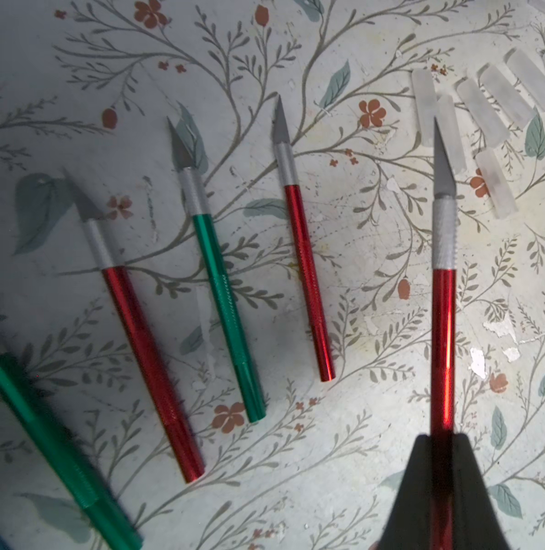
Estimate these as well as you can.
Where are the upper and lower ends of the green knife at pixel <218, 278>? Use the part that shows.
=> <173, 119> and <259, 419>
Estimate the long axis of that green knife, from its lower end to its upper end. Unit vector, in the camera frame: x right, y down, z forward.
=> (-0.25, -0.96, 0.09)
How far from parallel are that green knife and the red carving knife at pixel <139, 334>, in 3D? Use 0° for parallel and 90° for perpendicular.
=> 4 degrees
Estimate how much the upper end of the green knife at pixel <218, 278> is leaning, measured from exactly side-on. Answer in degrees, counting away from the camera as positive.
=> 8
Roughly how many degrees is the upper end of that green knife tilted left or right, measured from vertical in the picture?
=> 16 degrees left
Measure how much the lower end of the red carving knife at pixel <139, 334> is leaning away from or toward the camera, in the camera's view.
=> 4 degrees toward
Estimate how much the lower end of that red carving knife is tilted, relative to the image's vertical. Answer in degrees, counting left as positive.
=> -22
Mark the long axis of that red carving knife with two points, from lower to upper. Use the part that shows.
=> <197, 478> and <73, 172>
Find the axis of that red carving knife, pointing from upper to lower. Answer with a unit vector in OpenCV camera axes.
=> (0.33, 0.94, -0.09)
